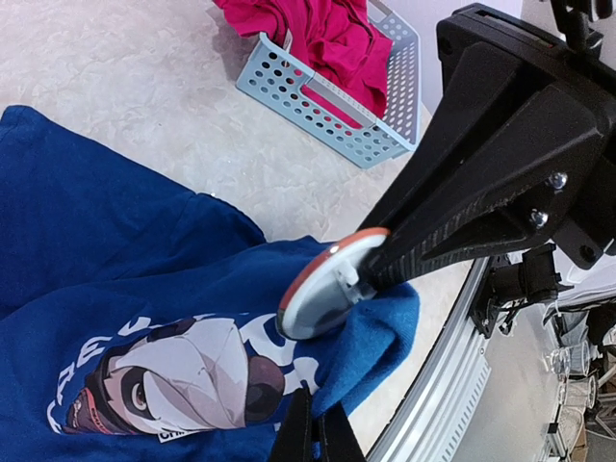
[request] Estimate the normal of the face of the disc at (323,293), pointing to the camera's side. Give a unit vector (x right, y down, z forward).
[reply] x=0.48, y=0.55, z=-0.69
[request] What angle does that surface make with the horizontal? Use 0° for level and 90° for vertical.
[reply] 49 degrees
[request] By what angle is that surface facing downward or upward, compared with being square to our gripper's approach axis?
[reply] 13 degrees downward
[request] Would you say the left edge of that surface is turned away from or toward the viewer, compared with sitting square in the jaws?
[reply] toward the viewer
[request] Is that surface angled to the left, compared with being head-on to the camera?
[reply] no
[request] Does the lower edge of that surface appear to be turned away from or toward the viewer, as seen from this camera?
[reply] away from the viewer
